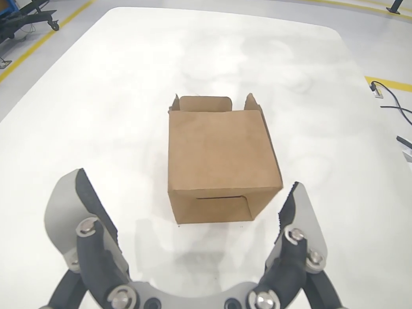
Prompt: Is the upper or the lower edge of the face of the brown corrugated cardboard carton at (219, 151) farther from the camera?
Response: The upper edge

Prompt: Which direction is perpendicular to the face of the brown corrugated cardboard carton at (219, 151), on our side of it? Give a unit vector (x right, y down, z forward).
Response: [0.06, -0.57, -0.82]

